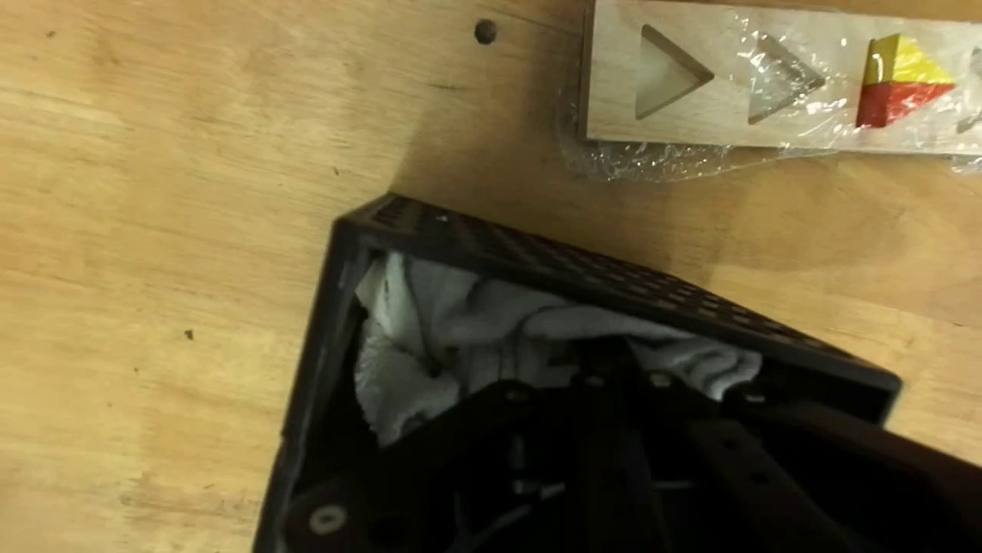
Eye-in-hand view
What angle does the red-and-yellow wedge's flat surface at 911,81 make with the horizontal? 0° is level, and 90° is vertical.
4°

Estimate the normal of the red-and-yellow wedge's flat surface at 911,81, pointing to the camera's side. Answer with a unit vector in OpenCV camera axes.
(0.05, 0.24, -0.97)

